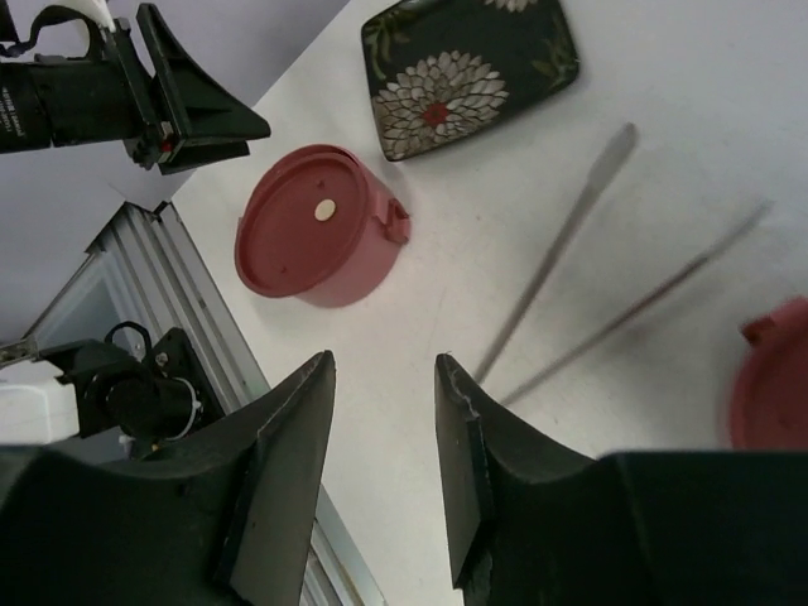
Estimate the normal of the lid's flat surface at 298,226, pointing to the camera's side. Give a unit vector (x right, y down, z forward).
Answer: (-0.44, -0.36, -0.82)
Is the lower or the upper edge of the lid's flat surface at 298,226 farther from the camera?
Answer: upper
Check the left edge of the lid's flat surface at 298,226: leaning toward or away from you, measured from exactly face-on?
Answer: away
